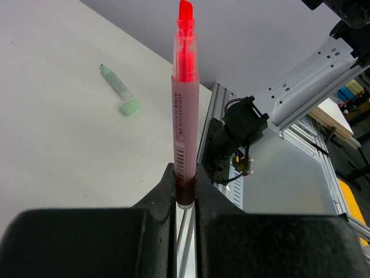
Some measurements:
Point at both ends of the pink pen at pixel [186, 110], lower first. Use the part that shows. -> [185, 208] and [186, 0]
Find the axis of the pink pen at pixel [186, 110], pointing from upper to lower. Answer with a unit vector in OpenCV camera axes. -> x=0.00, y=0.78, z=0.63
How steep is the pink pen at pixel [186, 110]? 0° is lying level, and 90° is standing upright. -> 58°
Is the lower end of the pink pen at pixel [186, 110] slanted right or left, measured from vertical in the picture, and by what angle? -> 0°
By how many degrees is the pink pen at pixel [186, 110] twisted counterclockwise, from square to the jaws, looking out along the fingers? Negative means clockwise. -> -1
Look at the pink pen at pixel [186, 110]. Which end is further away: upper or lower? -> lower
